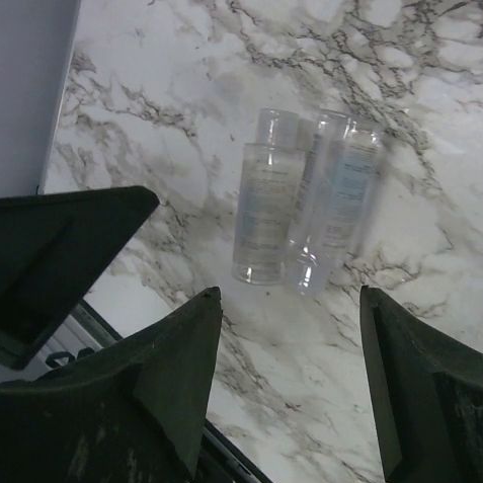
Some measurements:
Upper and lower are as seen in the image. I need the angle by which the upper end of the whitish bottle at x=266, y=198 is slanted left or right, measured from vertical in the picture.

right by 7°

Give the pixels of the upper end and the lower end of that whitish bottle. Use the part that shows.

x=277, y=110 and x=255, y=284

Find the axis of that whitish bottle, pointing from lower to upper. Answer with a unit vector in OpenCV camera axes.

x=0.11, y=-0.98, z=-0.16

